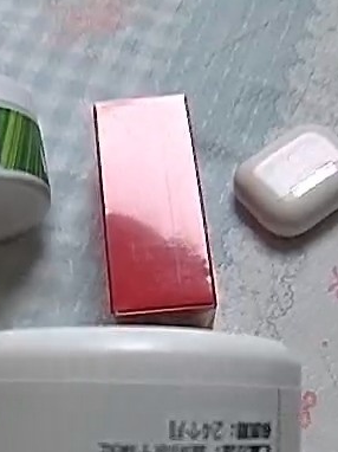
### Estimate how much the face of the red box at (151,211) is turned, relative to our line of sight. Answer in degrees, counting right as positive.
-3

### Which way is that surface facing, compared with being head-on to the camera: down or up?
Up

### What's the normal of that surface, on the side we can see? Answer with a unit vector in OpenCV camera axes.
(-0.02, -0.47, -0.89)

